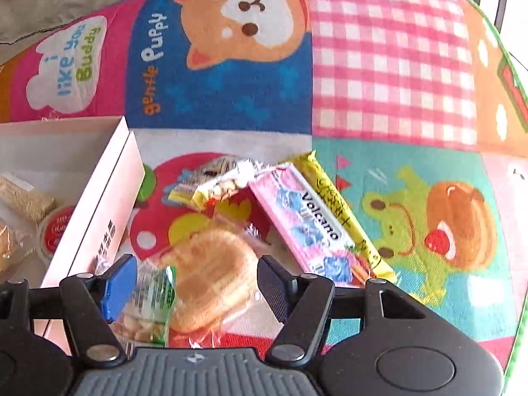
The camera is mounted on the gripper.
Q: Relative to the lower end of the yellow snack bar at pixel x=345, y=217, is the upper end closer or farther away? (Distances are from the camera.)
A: Farther away
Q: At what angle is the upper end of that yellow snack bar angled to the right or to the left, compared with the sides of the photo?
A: To the left by 34 degrees
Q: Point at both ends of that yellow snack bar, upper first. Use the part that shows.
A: x=297, y=150 and x=389, y=286
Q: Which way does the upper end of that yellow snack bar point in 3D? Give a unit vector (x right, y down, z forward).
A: (-0.42, -0.72, 0.55)
